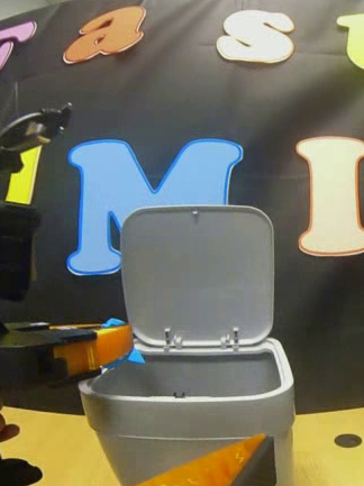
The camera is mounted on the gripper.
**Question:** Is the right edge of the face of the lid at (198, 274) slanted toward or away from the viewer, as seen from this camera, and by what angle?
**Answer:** 6 degrees toward

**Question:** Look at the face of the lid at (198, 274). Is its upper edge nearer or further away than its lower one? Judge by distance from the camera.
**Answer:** nearer

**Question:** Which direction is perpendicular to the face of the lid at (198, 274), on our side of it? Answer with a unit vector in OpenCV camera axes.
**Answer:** [-0.15, 0.12, -0.98]

